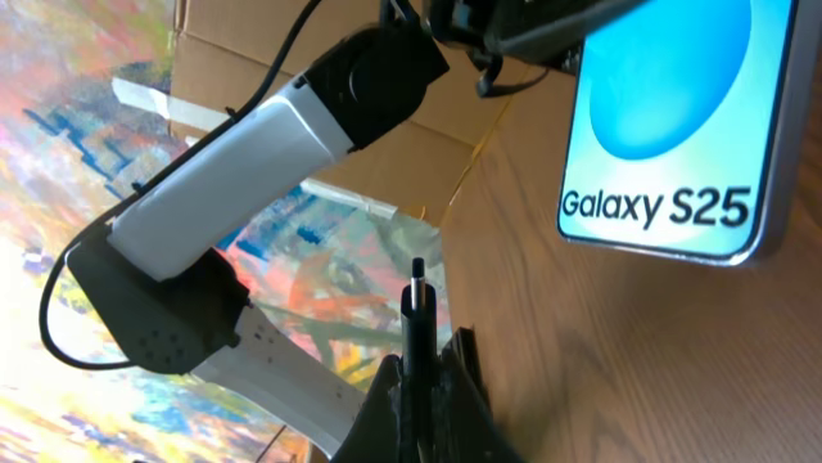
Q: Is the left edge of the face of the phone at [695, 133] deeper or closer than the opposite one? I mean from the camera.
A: Deeper
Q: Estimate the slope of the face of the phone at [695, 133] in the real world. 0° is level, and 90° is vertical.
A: 10 deg
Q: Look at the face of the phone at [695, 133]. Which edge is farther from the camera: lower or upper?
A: The upper edge
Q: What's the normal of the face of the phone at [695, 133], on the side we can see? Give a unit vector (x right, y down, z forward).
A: (-0.95, -0.13, -0.28)
